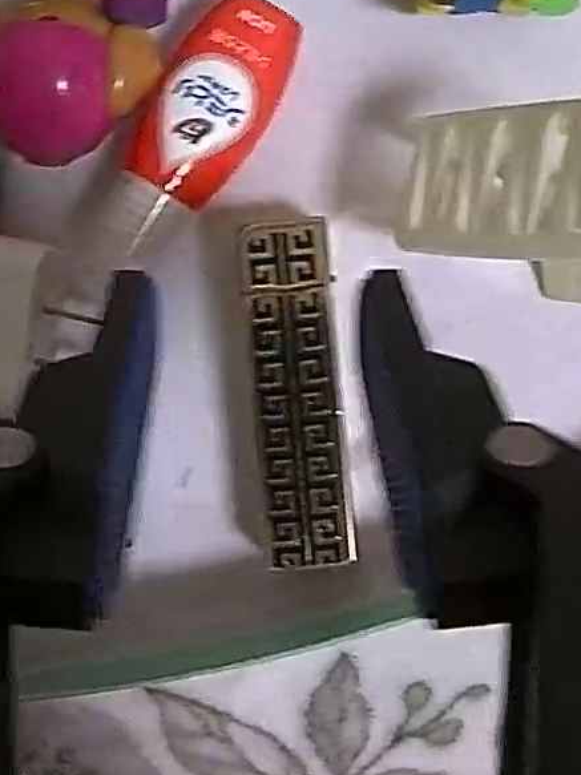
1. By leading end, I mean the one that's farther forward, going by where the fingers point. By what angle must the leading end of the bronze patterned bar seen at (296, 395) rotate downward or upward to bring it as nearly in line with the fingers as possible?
Turn it 56° downward
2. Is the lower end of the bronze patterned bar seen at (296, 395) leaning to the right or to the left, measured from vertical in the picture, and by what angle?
5° to the right
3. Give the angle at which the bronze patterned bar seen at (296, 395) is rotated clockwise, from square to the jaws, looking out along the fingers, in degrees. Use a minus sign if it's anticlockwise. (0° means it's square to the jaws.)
-6
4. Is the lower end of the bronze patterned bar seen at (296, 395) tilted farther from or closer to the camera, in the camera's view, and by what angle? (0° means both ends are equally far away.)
3° farther from the camera
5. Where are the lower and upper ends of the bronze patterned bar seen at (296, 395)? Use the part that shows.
(311, 570) and (280, 218)
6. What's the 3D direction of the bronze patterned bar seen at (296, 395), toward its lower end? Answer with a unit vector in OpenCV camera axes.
[0.09, 1.00, 0.04]
